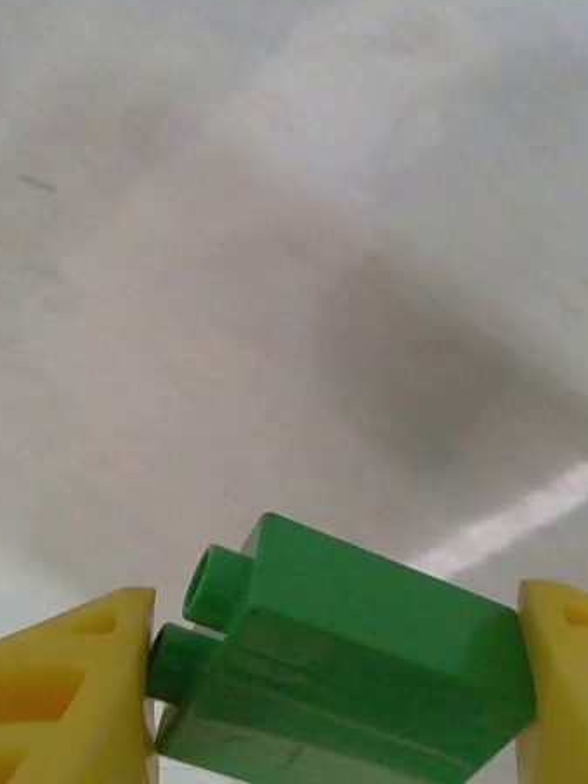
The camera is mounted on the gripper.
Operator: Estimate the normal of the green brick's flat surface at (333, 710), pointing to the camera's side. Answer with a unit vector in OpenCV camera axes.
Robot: x=-0.05, y=0.50, z=-0.86
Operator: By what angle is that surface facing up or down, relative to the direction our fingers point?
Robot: down by 2 degrees
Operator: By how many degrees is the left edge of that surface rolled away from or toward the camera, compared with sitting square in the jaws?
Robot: 0 degrees
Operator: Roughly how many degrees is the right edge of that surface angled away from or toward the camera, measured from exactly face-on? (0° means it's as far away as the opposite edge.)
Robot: 0 degrees
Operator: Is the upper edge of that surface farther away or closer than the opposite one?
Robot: closer
